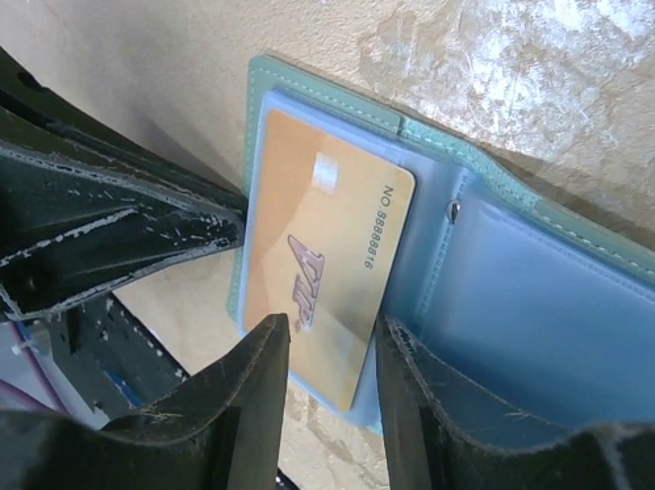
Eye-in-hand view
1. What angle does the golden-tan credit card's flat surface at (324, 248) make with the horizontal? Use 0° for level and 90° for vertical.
2°
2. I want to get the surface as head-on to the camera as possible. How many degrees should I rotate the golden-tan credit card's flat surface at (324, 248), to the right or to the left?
Turn it right by 43°
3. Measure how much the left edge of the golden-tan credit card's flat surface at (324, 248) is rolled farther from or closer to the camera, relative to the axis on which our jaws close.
Farther by 40°
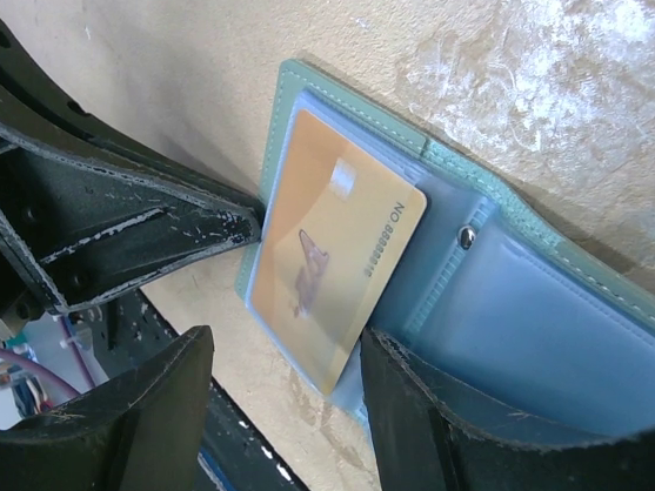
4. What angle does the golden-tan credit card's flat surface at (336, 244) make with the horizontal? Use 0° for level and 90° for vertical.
2°
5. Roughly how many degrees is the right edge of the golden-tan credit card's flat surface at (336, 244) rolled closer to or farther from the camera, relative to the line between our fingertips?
Closer by 50°
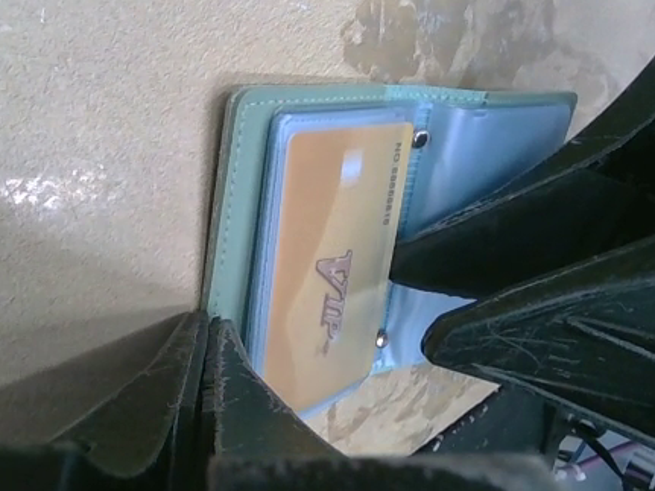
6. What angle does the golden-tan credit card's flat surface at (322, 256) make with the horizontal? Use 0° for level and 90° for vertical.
0°
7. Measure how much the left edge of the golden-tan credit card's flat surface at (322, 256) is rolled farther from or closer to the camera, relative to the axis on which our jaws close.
Closer by 40°
